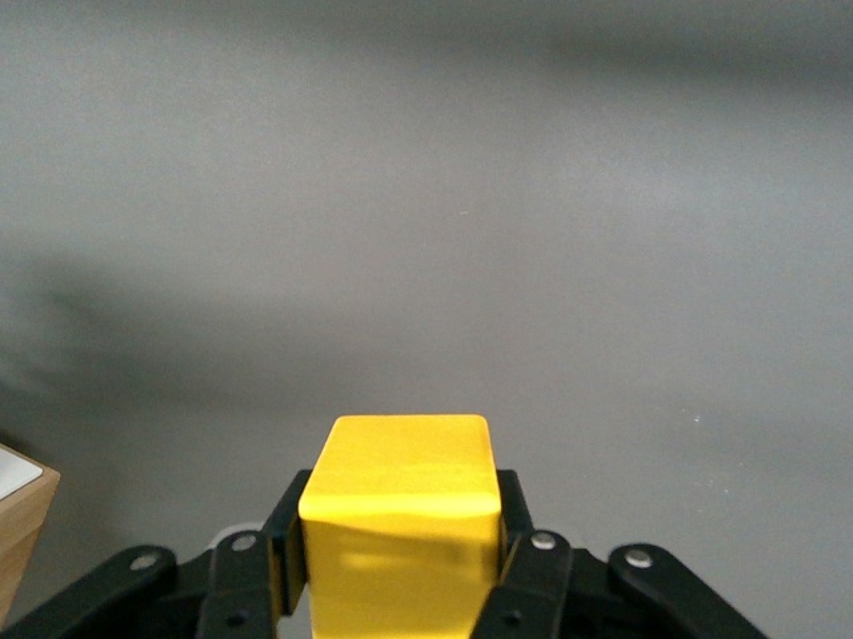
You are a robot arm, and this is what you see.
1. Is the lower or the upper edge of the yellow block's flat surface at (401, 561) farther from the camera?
lower
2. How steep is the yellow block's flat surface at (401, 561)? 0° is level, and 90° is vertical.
2°
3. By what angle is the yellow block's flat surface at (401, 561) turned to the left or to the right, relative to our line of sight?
6° left
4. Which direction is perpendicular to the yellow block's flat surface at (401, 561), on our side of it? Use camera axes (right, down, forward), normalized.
x=-0.05, y=0.22, z=-0.97
